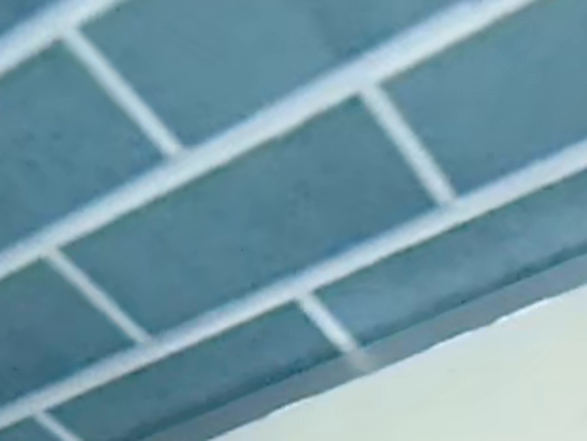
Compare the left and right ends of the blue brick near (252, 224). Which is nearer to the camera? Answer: Right
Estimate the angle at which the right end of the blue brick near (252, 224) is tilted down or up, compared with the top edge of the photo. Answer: Up by 27°
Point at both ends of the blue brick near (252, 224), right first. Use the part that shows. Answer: (408, 145) and (95, 302)
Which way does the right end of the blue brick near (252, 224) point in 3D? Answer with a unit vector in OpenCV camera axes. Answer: x=0.75, y=-0.36, z=-0.55
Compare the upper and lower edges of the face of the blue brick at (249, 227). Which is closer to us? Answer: Upper
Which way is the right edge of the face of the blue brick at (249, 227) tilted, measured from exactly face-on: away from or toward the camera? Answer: Toward
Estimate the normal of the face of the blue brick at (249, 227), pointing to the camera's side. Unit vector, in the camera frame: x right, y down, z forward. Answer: x=-0.26, y=0.62, z=-0.74
